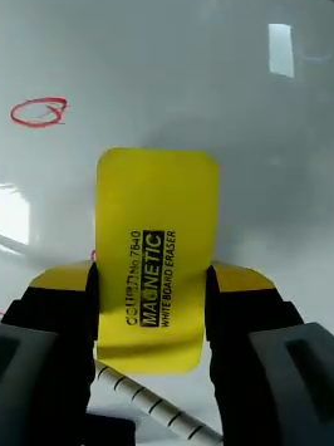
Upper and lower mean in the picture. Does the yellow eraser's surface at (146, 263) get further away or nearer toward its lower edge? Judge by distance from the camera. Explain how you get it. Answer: Normal (right, down, forward): x=0.13, y=0.17, z=-0.98
Result: further away
